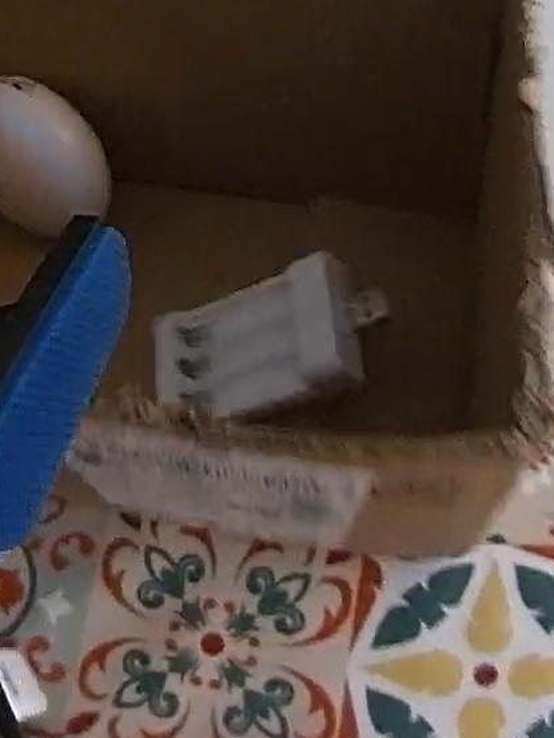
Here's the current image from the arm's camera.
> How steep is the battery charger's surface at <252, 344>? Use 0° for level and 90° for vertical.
17 deg
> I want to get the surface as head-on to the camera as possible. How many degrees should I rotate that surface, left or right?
turn it 22 deg right
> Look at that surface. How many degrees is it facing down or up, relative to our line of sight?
10 deg up
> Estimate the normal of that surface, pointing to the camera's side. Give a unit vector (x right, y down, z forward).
x=-0.34, y=-0.13, z=-0.93
